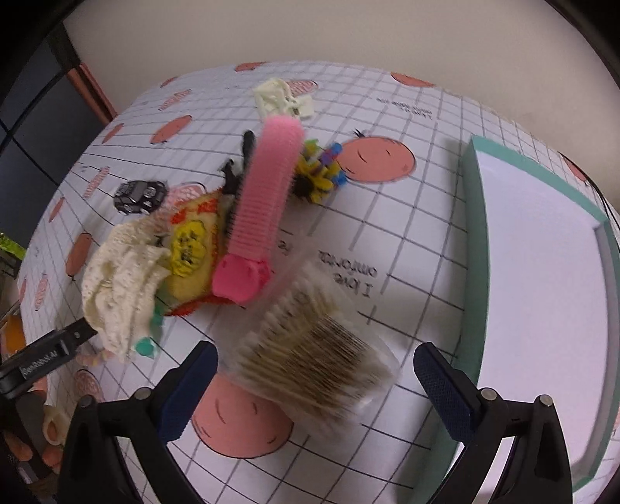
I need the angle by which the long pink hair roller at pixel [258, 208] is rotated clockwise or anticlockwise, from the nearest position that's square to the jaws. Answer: Clockwise by 15 degrees.
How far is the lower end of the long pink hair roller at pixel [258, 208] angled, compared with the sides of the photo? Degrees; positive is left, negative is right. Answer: 16
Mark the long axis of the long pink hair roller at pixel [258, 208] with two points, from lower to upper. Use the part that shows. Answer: [235, 303] and [289, 116]
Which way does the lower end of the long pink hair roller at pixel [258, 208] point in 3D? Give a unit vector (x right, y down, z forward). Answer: x=-0.27, y=0.96, z=0.03
